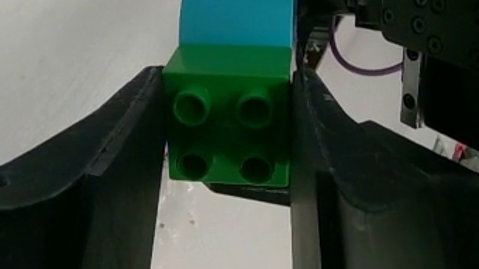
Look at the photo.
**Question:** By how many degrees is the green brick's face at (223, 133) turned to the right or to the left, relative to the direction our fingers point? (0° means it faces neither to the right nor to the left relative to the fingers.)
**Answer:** 7° left

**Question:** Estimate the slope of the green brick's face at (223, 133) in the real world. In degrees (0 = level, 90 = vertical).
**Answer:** 55°

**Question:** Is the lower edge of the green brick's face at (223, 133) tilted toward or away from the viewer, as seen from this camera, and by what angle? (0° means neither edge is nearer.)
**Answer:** 24° away

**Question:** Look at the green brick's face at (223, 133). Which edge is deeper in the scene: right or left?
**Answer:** left

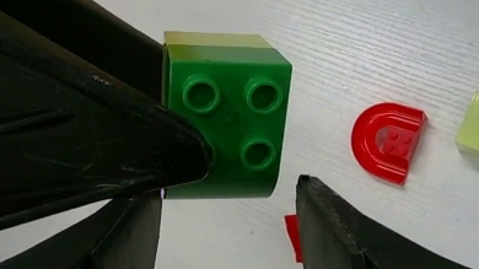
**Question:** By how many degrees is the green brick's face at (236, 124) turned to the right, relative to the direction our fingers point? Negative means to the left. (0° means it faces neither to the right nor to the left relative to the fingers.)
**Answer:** 8

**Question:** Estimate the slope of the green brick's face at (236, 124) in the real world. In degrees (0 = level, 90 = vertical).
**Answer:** 45°

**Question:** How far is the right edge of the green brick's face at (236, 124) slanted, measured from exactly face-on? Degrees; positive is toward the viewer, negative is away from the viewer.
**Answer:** -7

